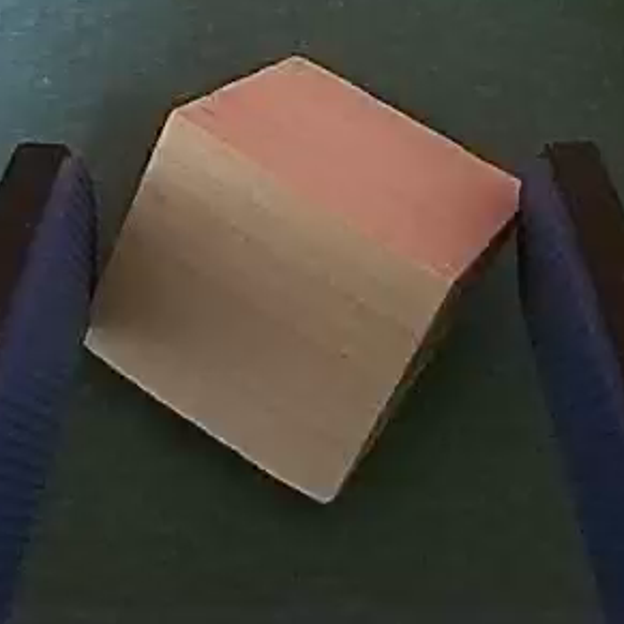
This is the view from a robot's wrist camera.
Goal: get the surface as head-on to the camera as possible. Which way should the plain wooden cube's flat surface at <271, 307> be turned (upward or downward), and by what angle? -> Turn it 28° upward
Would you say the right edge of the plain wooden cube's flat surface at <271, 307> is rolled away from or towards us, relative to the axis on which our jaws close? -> Towards us
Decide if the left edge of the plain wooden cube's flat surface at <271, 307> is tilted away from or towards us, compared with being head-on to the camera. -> Away from us
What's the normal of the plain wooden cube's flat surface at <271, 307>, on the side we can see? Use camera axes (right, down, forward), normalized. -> x=-0.38, y=0.44, z=-0.81
